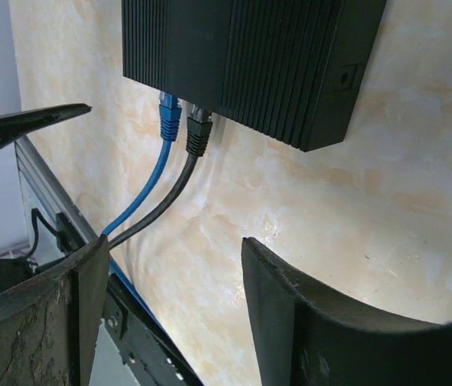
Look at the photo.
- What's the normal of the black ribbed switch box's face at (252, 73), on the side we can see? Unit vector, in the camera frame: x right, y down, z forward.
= x=-0.70, y=0.27, z=-0.66
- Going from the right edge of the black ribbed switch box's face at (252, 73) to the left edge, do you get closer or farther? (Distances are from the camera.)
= Farther
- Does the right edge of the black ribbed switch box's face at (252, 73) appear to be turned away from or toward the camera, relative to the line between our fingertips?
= Toward
